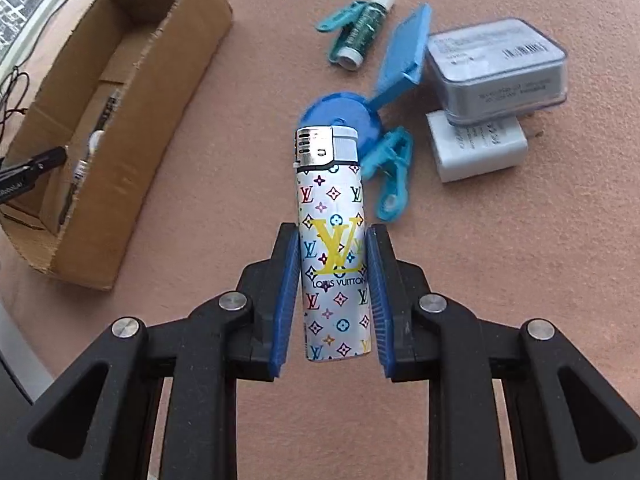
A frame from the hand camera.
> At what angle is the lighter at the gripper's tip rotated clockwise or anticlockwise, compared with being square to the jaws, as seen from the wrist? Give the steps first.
Ends: upper (x=322, y=125); lower (x=344, y=359)
Axis, lower to upper (right, down, forward): [-0.09, -1.00, 0.01]
Fingers: [0.03, -0.51, 0.86]
Result: Anticlockwise by 6 degrees.
